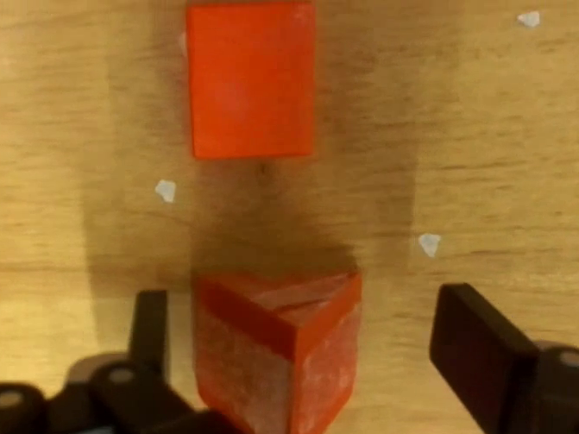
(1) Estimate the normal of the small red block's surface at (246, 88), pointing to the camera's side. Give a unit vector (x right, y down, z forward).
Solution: (0.10, 0.22, -0.97)
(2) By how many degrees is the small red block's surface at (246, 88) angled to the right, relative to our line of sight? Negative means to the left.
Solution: 2
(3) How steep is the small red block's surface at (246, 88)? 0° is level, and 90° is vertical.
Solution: 3°.
